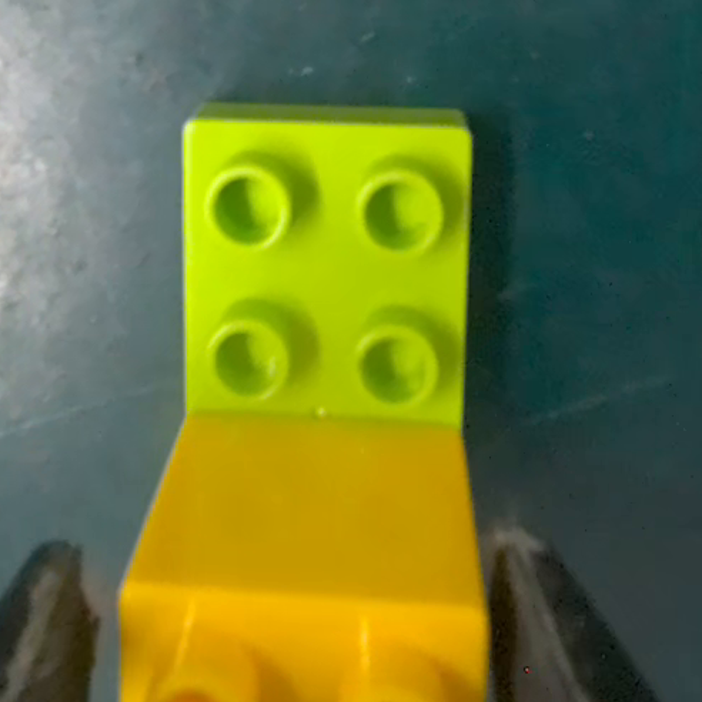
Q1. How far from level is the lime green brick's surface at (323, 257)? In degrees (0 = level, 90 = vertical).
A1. 5 degrees.

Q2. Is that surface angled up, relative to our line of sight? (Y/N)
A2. N

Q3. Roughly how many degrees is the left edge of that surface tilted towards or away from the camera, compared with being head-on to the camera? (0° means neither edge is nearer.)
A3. 3 degrees towards.

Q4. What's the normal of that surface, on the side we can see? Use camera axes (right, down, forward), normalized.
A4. x=0.07, y=0.33, z=-0.94

